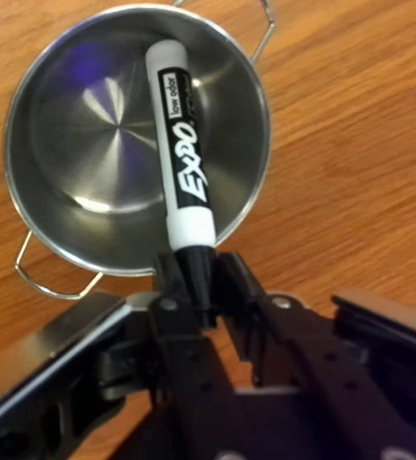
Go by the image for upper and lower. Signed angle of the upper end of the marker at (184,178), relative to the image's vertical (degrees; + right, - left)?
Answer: -7
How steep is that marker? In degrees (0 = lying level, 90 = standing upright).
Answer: 33°
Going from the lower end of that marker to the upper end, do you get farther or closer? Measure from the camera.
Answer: farther
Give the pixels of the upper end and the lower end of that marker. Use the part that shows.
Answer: (166,39) and (200,310)
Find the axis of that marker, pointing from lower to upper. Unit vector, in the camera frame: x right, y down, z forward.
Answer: x=-0.13, y=-0.96, z=0.23
